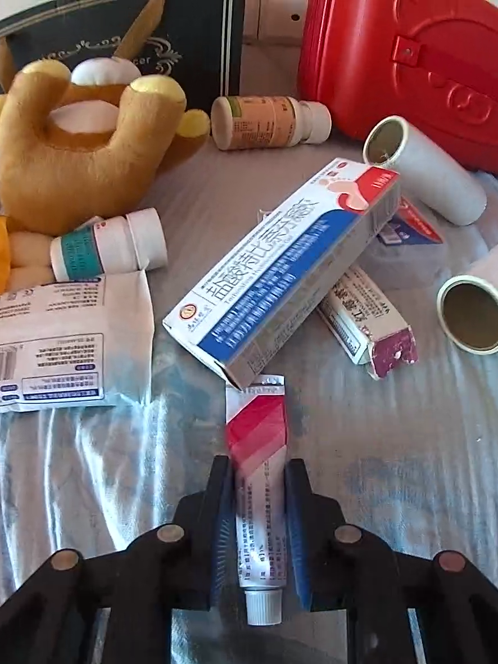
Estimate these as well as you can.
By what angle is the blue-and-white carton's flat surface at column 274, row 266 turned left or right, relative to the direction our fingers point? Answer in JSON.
{"direction": "left", "degrees": 16}
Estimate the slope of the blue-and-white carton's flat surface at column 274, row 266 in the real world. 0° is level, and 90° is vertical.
17°
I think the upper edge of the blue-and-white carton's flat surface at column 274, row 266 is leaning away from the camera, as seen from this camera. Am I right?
Yes
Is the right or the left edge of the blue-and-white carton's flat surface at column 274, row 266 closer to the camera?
The right edge
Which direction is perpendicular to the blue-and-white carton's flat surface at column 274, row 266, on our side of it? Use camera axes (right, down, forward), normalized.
[-0.23, -0.47, -0.85]
